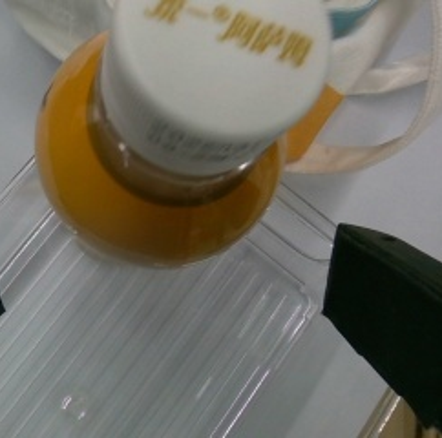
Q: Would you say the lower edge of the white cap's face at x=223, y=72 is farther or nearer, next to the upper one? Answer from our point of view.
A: nearer
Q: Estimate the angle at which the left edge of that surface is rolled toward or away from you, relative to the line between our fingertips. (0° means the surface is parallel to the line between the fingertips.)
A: 4 deg toward
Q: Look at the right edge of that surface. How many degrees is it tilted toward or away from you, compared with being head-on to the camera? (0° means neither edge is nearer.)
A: 19 deg away
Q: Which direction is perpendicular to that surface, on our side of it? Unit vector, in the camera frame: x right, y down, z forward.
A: (0.31, -0.07, -0.95)
